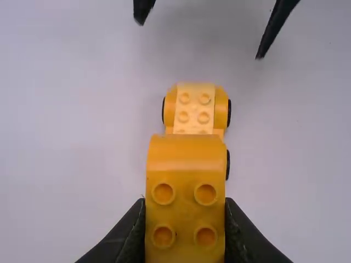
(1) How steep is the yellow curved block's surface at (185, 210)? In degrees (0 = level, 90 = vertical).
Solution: 7 degrees
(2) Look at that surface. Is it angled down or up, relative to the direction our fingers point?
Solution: up
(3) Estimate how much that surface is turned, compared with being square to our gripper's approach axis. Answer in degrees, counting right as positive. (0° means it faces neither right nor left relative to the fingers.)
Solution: -1
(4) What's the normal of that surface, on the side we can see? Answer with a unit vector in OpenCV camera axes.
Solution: [-0.04, -0.23, -0.97]
